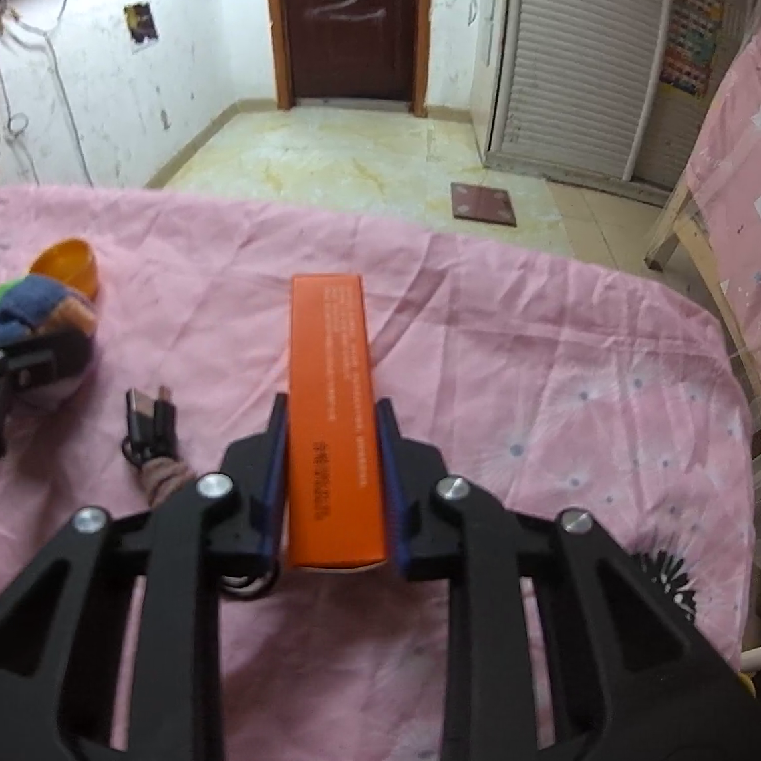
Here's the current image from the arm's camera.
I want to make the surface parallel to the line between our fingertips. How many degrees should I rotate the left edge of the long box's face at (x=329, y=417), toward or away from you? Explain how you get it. Normal (right, down, forward): (0.07, -0.45, -0.89)
Line between the fingertips: (0.99, -0.01, 0.12)
Result: Turn it 2 degrees toward me.
